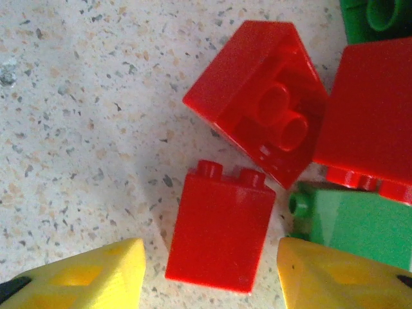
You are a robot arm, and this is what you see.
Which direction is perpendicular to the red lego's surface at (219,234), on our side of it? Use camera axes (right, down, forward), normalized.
(0.00, 0.08, -1.00)
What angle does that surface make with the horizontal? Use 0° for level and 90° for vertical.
1°
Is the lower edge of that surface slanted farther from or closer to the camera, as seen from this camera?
farther from the camera
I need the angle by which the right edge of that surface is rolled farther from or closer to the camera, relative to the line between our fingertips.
1° farther from the camera
